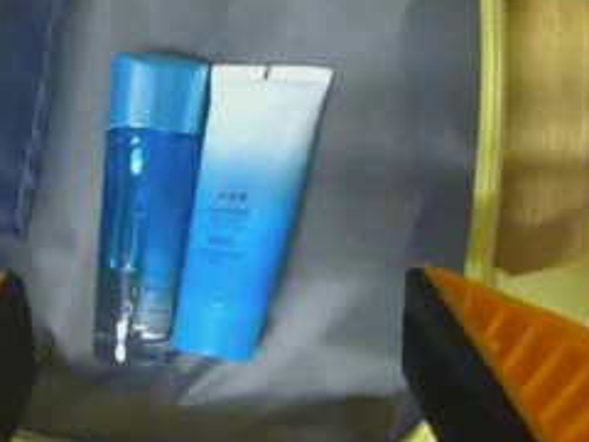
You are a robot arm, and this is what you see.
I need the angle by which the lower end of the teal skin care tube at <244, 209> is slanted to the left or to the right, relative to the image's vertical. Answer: left by 12 deg
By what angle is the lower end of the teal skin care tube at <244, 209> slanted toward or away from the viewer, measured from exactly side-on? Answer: toward by 4 deg
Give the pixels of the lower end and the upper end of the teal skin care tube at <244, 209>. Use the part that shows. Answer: <209, 356> and <275, 60>
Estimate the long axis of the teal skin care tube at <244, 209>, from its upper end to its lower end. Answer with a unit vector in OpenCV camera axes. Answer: x=-0.17, y=0.98, z=-0.07
